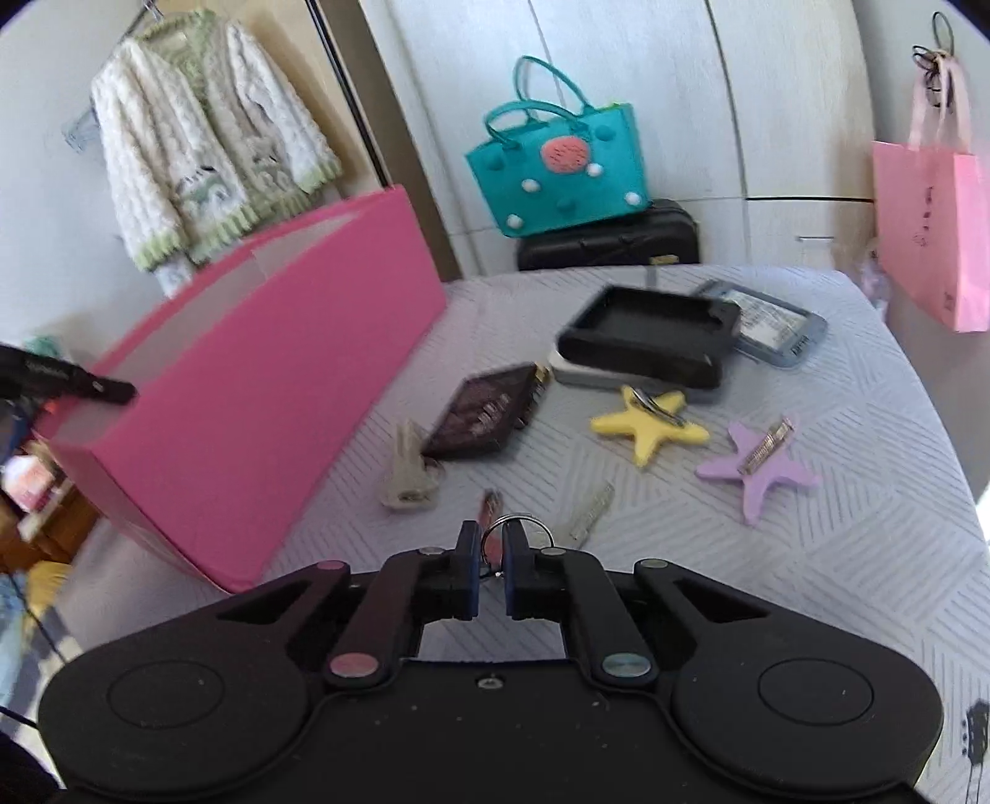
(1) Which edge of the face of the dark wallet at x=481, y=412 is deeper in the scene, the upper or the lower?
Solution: Upper.
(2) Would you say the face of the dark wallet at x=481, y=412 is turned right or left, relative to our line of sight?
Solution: Left.
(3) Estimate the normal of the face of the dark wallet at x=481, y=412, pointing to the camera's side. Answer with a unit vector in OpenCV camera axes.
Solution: [-0.43, -0.73, -0.53]
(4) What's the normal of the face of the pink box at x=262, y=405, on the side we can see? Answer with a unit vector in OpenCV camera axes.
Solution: [0.92, 0.01, -0.40]
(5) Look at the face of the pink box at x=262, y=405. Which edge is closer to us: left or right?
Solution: Left.
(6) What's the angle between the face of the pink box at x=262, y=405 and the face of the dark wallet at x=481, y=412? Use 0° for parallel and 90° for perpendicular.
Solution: 79 deg.
